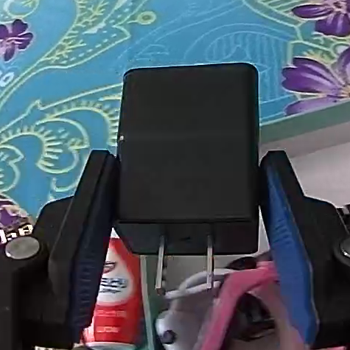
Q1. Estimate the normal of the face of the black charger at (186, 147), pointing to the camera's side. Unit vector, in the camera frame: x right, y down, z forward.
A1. [-0.11, -0.36, -0.93]

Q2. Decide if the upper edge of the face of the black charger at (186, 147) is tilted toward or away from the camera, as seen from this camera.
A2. away

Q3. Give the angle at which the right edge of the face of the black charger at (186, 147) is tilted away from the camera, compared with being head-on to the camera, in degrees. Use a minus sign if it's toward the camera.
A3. -6

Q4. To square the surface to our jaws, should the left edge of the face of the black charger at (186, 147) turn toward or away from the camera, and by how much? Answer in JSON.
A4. {"turn": "toward", "degrees": 6}

